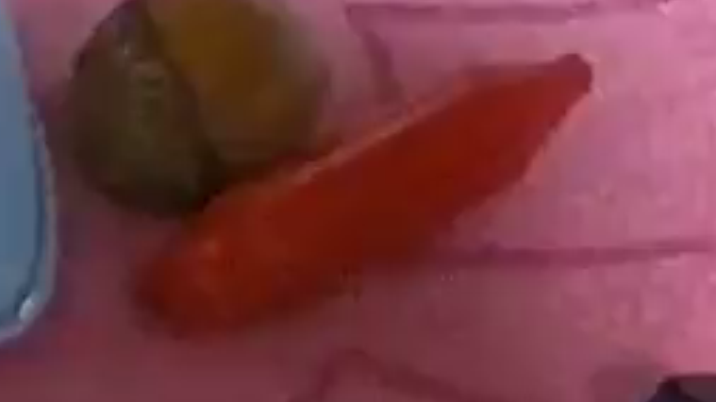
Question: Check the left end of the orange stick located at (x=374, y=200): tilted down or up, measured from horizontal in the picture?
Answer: down

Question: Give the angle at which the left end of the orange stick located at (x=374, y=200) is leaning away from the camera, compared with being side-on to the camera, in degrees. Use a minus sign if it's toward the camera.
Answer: -29

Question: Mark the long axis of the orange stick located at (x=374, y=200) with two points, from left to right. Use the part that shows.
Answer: (x=152, y=324) and (x=593, y=71)

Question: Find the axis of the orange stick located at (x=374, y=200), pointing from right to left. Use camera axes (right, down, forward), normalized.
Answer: x=-0.77, y=0.43, z=-0.47

